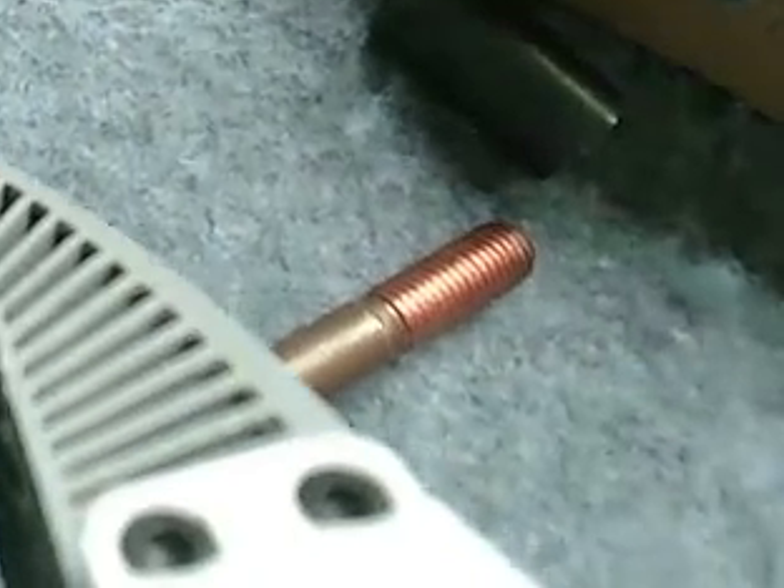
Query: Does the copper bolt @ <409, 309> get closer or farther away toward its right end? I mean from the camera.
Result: Farther away
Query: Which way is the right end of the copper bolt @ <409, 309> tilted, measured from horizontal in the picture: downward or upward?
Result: Upward
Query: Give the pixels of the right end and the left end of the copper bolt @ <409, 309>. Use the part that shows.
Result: <529, 239> and <293, 377>
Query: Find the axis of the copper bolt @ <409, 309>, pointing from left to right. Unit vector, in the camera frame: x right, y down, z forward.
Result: [0.72, -0.45, 0.53]
